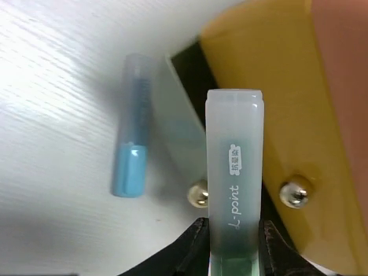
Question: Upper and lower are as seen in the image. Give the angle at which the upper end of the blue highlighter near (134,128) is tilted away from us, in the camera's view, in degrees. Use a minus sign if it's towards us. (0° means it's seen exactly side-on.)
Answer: 7

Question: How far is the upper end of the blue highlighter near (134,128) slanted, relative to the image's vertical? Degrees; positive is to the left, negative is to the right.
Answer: -5

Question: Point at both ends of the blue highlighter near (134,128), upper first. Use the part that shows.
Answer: (140,54) and (128,197)

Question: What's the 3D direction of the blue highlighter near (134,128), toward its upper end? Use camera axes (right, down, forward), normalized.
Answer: x=0.11, y=-0.99, z=0.10

